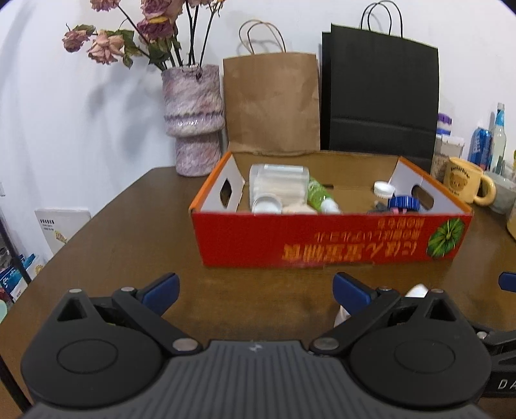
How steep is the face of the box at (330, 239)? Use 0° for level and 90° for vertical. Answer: 87 deg
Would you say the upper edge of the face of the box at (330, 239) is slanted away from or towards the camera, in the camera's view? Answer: towards
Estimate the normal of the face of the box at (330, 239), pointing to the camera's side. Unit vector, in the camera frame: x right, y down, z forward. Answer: x=-0.05, y=0.52, z=-0.85
